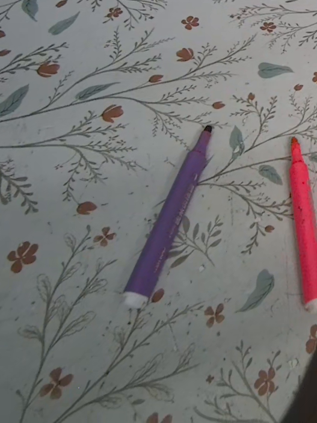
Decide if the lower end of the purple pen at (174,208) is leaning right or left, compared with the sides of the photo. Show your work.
Ends: lower (131,307); upper (210,125)
Result: Left
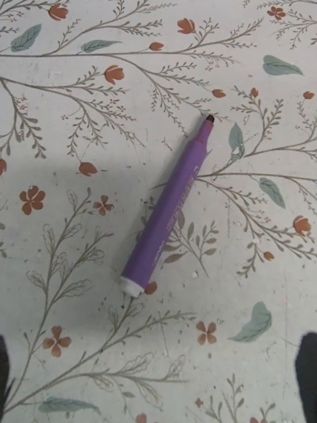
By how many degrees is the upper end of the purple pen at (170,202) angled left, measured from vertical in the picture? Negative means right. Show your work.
Ends: upper (212,115); lower (126,293)
Result: -26
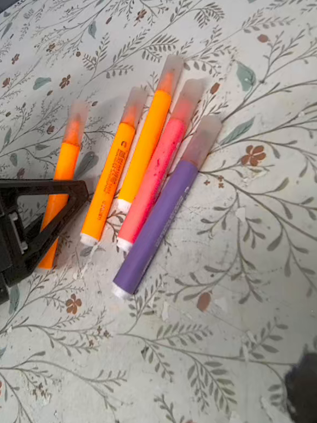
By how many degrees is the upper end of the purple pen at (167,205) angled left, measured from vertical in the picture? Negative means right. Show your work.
Ends: upper (215,114); lower (118,297)
Result: -28
